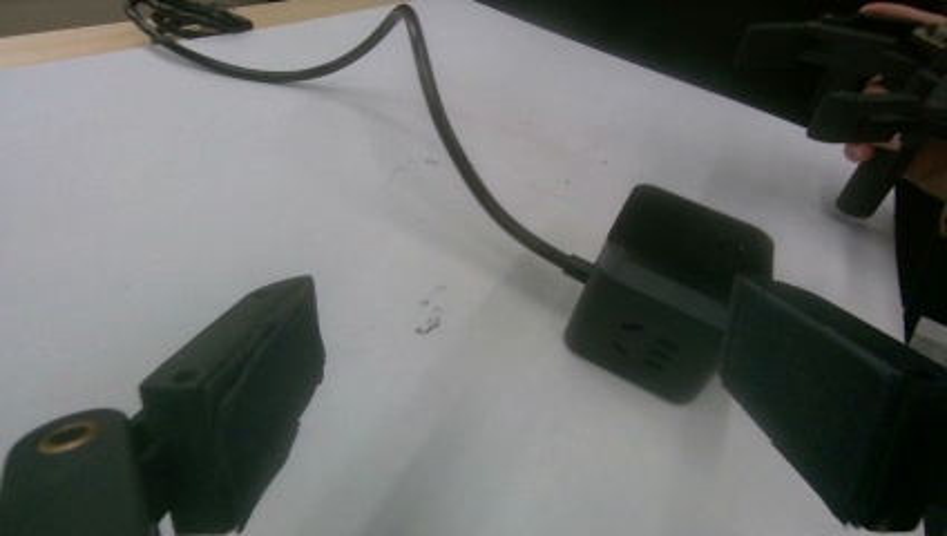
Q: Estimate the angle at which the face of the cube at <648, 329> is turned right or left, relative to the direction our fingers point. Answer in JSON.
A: {"direction": "left", "degrees": 29}
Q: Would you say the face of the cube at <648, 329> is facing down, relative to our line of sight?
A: Yes.
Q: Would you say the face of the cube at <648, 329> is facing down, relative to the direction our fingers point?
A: Yes.
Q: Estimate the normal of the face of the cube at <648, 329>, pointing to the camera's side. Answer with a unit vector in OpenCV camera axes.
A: x=-0.46, y=0.53, z=-0.71
